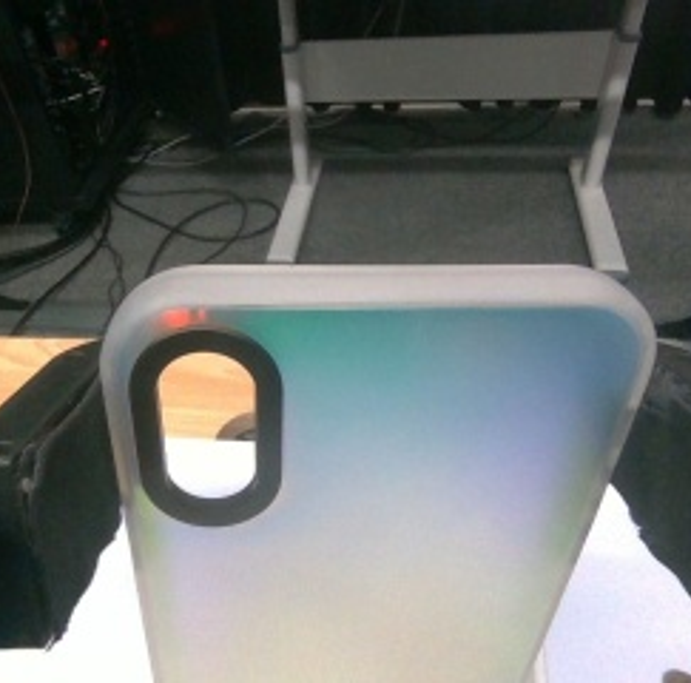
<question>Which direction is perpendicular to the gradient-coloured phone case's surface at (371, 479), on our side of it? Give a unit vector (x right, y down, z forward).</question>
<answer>[0.11, 0.47, -0.88]</answer>
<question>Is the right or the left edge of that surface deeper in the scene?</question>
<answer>The right edge</answer>
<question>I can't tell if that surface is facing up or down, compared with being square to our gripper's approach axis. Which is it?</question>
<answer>Down</answer>
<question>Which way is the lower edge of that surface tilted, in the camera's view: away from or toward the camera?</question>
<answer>Away from the camera</answer>
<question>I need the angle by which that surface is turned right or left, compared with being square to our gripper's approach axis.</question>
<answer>Right by 3°</answer>
